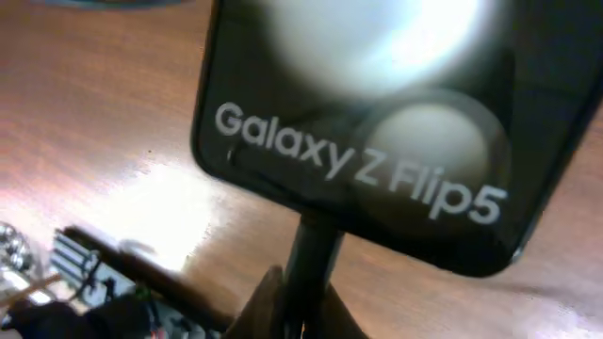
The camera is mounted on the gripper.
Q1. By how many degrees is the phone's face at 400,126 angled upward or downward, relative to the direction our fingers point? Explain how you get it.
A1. Normal (right, down, forward): x=-0.24, y=0.15, z=-0.96
Fingers: x=0.00, y=-0.42, z=0.91
Result: 16 degrees up

